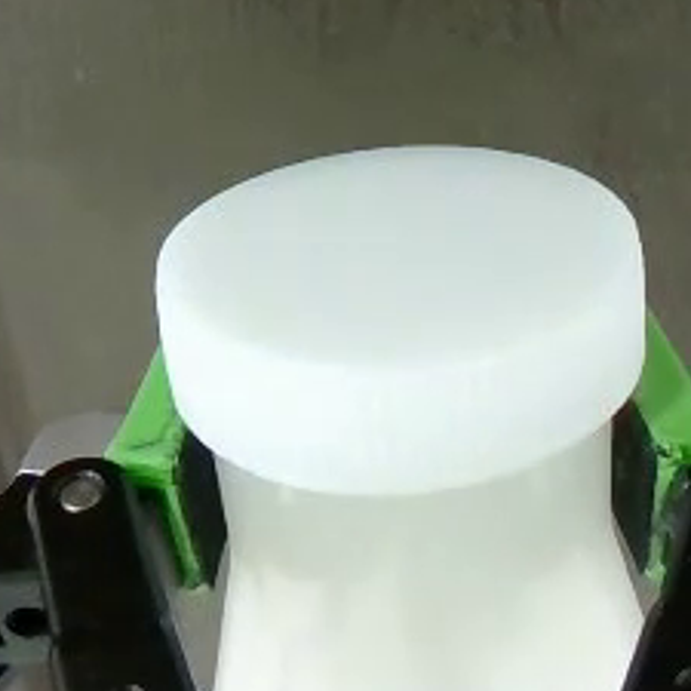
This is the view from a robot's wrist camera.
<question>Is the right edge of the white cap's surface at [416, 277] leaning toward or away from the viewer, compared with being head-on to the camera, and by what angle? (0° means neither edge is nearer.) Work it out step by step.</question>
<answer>Normal (right, down, forward): (-0.11, -0.76, -0.64)
Result: 8° toward the viewer</answer>
